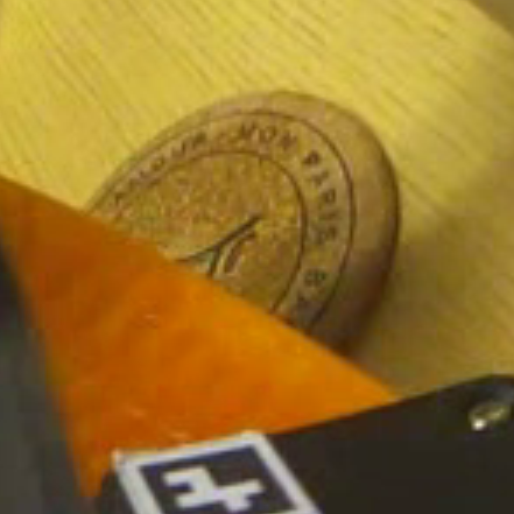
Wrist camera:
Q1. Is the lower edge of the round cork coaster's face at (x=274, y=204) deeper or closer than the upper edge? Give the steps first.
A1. Normal (right, down, forward): (-0.54, -0.33, -0.77)
Result: closer

